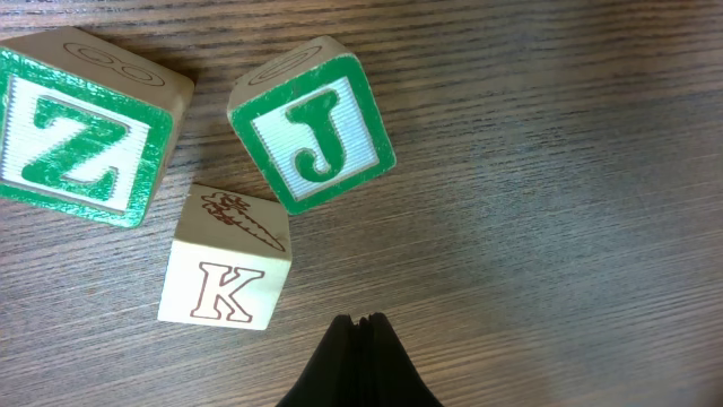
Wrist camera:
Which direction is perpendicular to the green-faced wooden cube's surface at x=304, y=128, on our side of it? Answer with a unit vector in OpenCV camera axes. x=0.20, y=0.53, z=-0.82
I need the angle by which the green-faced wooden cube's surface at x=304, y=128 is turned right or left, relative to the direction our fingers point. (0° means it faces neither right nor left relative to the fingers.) 12 degrees right
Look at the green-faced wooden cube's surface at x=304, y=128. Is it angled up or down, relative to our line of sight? down
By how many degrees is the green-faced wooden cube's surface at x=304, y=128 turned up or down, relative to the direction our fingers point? 7 degrees down
